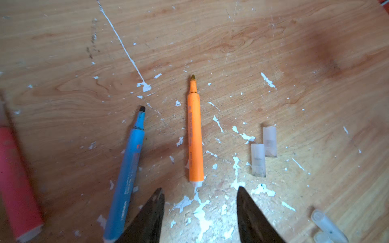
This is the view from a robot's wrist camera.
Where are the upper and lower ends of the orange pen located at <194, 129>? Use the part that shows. <193, 74> and <196, 187>
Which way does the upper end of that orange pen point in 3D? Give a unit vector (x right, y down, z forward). x=-0.03, y=-0.98, z=0.22
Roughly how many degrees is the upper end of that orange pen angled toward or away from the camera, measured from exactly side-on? away from the camera by 11 degrees
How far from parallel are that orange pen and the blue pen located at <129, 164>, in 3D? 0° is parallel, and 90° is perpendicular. 10 degrees
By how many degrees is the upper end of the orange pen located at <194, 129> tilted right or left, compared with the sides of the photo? left by 2 degrees
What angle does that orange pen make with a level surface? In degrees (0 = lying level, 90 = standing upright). 0 degrees
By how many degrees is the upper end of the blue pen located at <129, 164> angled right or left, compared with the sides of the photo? right by 14 degrees
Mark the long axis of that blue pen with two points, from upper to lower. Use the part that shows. <143, 106> and <110, 242>
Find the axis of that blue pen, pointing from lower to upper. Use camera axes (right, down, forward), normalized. x=0.15, y=-0.96, z=0.23
